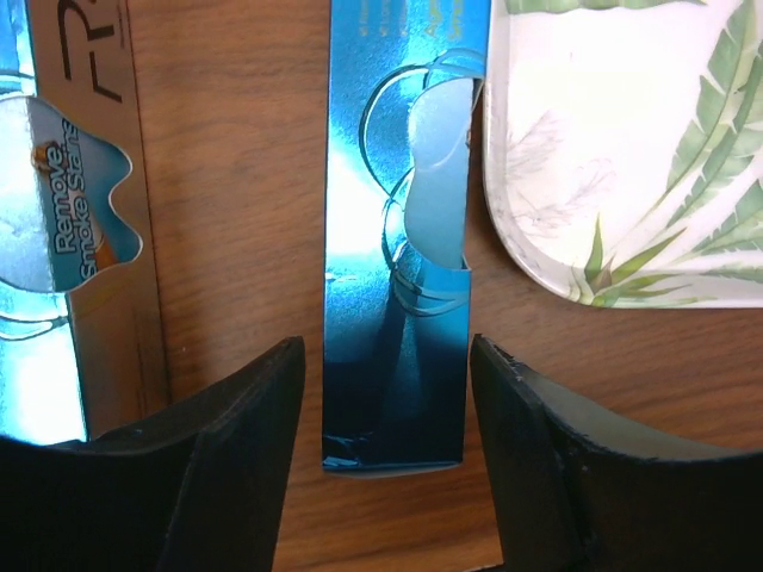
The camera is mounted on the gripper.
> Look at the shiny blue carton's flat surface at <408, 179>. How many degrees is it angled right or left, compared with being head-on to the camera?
Right by 5 degrees.
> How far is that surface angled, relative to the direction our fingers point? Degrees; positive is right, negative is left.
5
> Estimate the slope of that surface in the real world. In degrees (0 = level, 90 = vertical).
3 degrees.
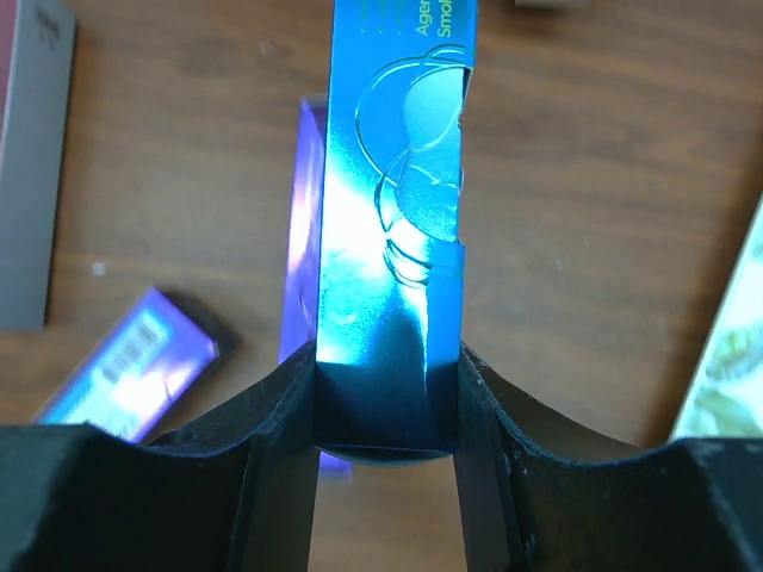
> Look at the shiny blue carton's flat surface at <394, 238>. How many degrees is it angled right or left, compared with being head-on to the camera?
Right by 1 degree.
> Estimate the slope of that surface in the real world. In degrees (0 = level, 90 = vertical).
1 degree.
